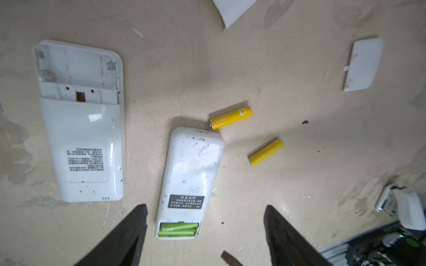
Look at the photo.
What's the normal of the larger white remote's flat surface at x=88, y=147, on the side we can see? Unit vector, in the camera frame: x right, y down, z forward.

[0.26, 0.37, -0.89]

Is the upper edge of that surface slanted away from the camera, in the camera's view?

Nope.

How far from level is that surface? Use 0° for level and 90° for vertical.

1°.

